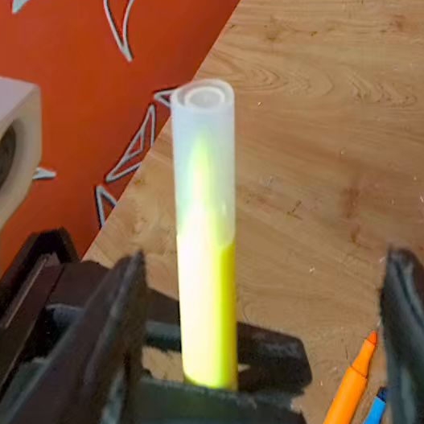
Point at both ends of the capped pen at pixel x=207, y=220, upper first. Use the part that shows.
x=206, y=79 and x=207, y=392

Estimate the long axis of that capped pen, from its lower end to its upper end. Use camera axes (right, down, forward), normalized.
[-0.02, -0.81, -0.59]

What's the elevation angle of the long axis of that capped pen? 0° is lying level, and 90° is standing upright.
47°.

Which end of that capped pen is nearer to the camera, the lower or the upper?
Upper.

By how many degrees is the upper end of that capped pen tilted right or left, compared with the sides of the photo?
0°.

